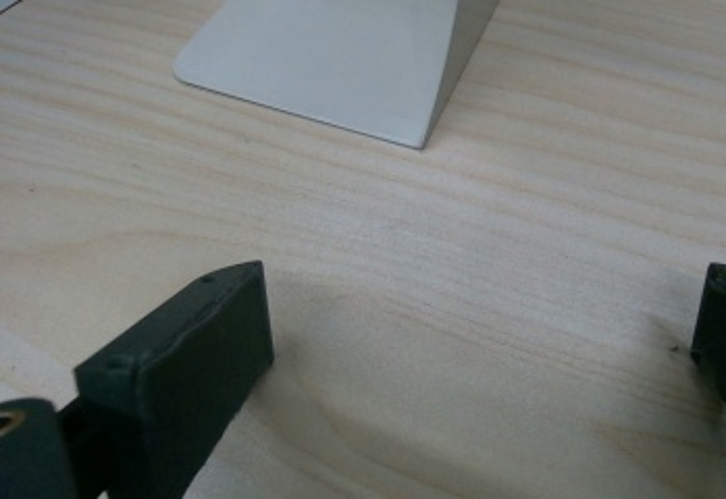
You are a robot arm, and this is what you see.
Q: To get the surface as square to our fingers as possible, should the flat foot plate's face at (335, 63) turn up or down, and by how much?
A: turn it down by 41°
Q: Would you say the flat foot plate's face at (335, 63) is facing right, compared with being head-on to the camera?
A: no
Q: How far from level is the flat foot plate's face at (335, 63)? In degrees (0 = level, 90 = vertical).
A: 5°
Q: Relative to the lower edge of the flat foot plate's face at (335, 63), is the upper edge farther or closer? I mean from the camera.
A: farther
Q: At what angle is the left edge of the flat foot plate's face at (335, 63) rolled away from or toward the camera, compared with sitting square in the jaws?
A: away by 4°
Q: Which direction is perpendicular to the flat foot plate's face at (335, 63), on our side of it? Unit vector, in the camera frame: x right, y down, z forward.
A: x=-0.22, y=-0.41, z=-0.89
